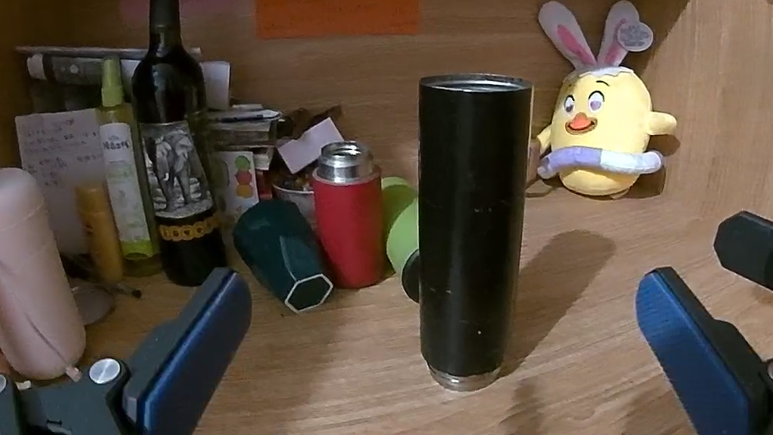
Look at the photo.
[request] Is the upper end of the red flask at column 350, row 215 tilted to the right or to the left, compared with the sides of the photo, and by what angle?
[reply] to the left by 7°
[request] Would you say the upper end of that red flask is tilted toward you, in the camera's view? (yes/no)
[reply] yes
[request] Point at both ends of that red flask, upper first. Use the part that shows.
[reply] column 342, row 141 and column 359, row 289
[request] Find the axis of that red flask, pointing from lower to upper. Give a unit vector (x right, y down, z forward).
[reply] x=-0.08, y=-0.92, z=-0.38
